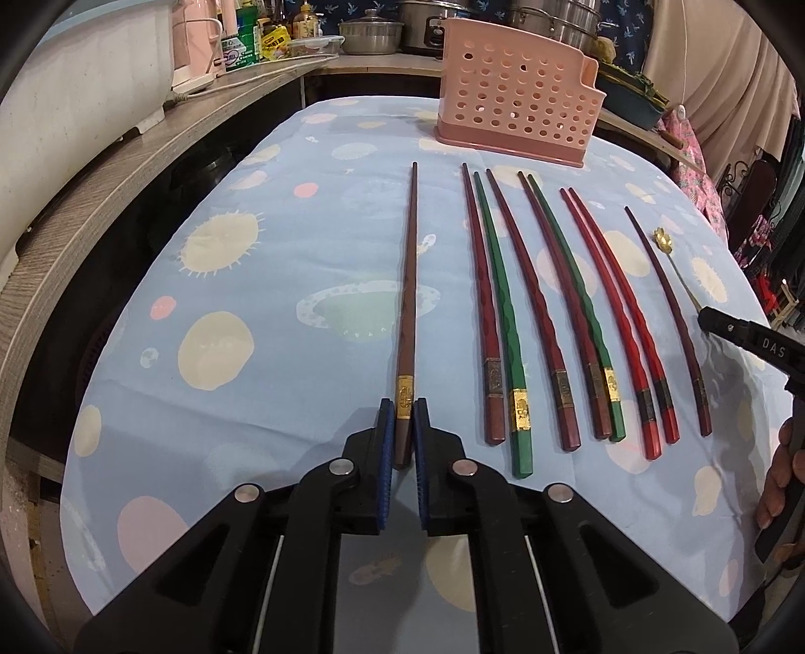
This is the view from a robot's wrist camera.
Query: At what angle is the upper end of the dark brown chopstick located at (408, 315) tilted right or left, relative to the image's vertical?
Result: right by 2°
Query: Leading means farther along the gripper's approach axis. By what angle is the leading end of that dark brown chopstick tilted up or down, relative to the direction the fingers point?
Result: up by 40°
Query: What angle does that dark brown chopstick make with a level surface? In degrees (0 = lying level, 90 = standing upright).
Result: 0°
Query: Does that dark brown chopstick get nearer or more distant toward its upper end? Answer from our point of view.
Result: more distant
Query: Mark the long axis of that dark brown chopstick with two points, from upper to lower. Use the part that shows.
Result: (414, 162) and (401, 469)
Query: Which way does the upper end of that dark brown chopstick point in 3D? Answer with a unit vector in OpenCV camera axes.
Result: x=0.04, y=-0.82, z=0.56
